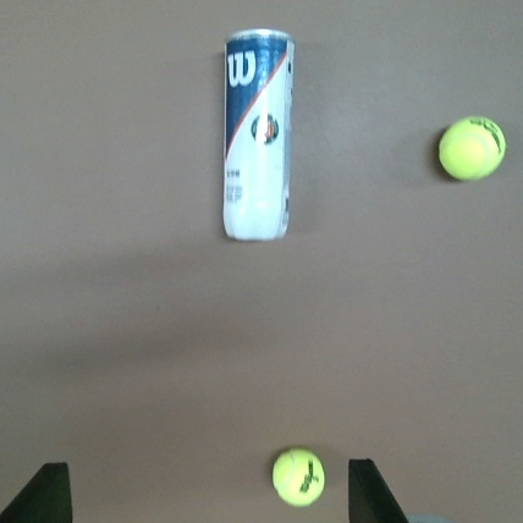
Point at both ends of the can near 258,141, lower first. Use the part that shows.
257,240 and 259,29
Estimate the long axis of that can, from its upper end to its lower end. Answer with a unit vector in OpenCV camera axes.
[-0.01, 0.98, 0.21]
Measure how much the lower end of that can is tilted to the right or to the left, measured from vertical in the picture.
1 deg to the left
